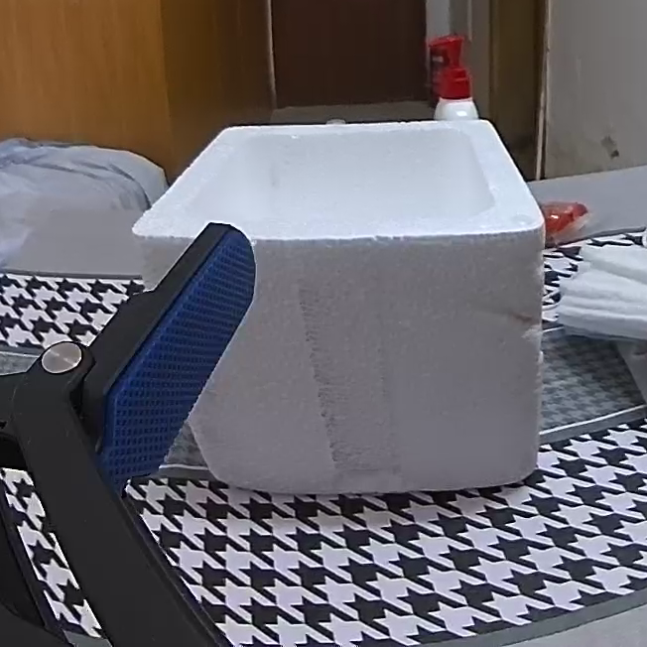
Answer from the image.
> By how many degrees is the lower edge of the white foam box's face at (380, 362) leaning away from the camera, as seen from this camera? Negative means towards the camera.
38
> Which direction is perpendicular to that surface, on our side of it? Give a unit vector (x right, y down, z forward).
x=-0.10, y=0.56, z=-0.82
